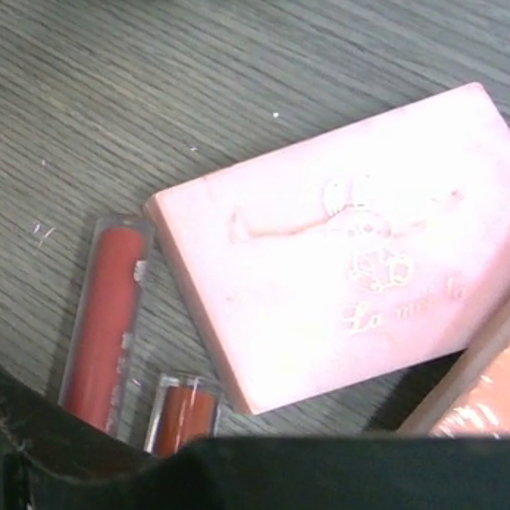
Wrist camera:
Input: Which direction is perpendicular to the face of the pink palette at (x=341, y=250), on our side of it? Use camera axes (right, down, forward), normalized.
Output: x=0.34, y=-0.20, z=-0.92
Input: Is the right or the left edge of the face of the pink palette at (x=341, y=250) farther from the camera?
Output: Right.
